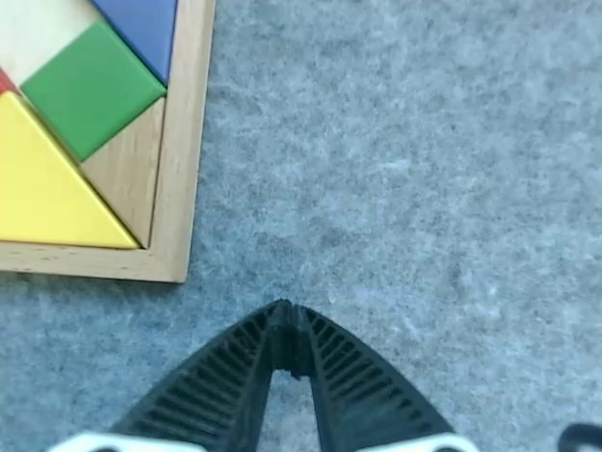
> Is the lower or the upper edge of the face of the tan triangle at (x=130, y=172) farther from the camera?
Upper.
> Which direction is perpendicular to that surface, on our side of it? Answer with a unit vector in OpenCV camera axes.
x=-0.06, y=-0.13, z=-0.99
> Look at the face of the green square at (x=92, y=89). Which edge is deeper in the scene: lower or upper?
Upper.
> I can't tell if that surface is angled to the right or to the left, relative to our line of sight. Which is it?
Left.
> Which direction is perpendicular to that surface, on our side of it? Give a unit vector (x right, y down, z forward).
x=-0.08, y=-0.14, z=-0.99
